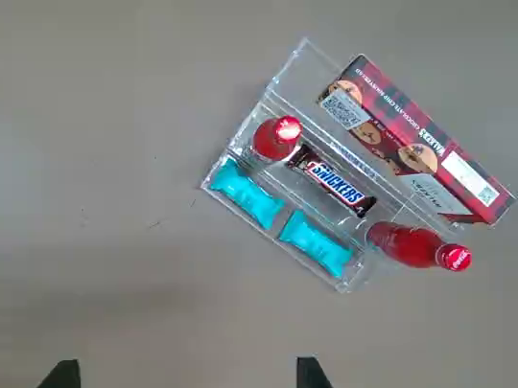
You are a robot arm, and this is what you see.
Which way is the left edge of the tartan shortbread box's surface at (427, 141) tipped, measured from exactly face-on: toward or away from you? Toward me.
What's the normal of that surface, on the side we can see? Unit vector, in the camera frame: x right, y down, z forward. x=0.11, y=0.00, z=-0.99
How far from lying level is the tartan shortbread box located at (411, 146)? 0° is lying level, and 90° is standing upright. 2 degrees.
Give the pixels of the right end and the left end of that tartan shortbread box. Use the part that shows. (494, 222) and (336, 76)
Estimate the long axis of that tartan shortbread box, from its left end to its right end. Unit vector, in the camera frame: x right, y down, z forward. x=0.74, y=0.67, z=0.07
